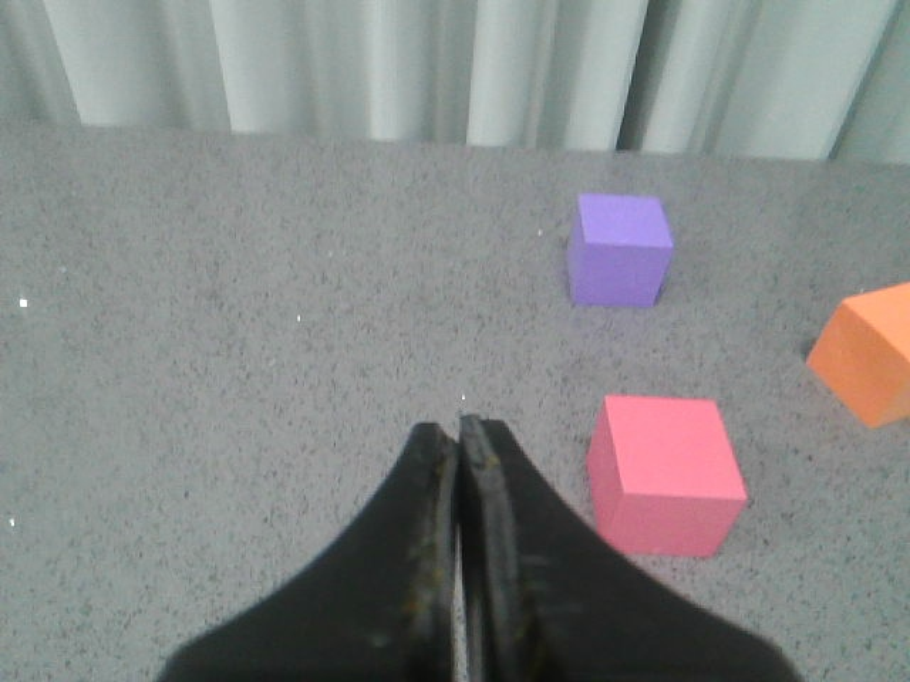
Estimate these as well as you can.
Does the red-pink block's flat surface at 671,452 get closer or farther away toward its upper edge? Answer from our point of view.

farther away

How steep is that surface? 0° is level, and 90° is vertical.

0°

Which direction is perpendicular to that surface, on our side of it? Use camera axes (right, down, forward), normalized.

x=0.04, y=-0.69, z=-0.72

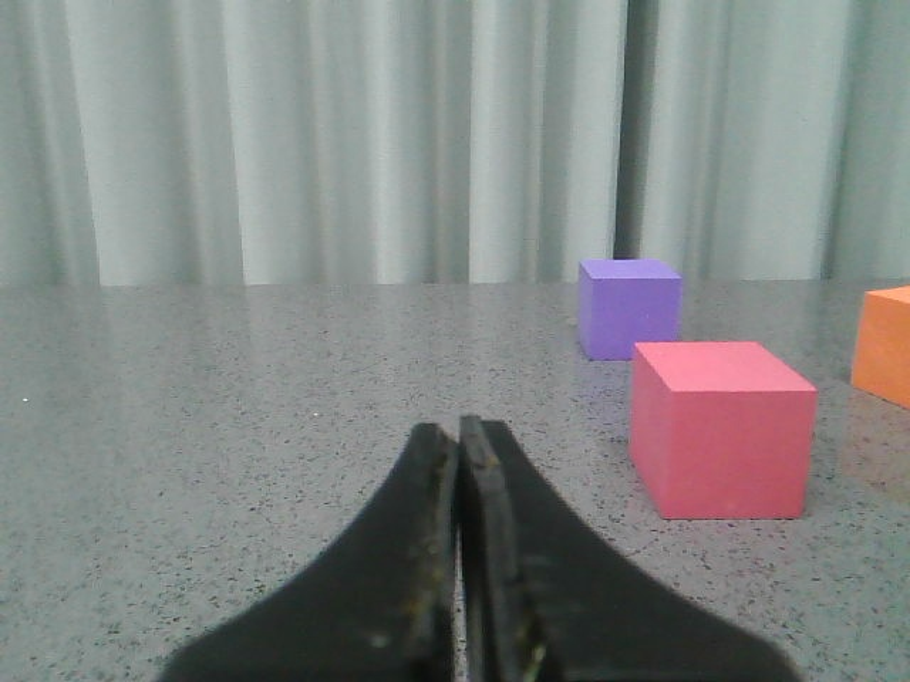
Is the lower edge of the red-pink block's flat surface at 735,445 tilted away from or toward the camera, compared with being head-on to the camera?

away

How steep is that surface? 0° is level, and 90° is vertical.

90°

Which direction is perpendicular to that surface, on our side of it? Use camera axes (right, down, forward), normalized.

x=-0.02, y=0.33, z=-0.95

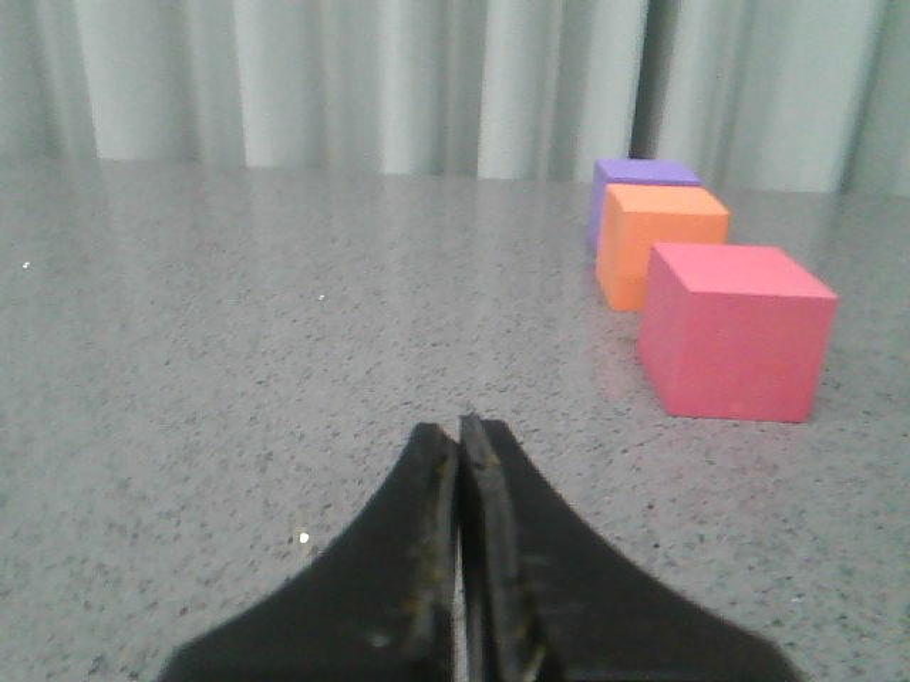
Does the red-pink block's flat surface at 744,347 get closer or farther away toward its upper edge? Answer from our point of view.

closer

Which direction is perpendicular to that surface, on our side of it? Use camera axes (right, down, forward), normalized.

x=-0.04, y=0.45, z=-0.89

